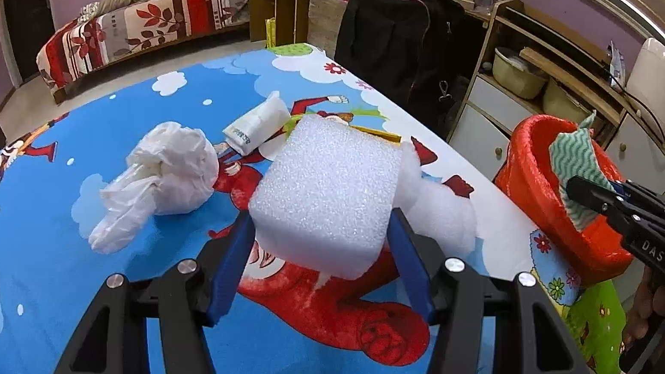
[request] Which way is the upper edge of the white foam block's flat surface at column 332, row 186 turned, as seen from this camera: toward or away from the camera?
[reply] Away from the camera
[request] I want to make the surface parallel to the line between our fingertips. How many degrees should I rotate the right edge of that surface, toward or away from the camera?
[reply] Turn it 6° toward the camera
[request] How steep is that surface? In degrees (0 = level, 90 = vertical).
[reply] 7°
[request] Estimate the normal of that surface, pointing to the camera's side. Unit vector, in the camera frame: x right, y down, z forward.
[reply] (0.15, -0.55, -0.82)
